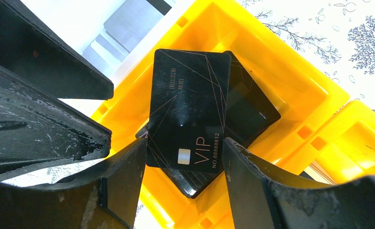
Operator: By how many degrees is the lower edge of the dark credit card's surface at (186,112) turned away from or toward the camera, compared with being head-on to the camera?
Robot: 1 degree away.
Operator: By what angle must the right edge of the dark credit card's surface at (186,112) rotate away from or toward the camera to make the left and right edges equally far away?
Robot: Turn it 5 degrees away from the camera.
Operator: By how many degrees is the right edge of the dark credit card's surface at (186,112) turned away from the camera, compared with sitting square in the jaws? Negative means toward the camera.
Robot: -5
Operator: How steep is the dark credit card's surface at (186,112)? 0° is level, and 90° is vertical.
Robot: 9 degrees.
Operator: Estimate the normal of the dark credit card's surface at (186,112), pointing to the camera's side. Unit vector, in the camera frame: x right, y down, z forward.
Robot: x=-0.08, y=0.02, z=-1.00
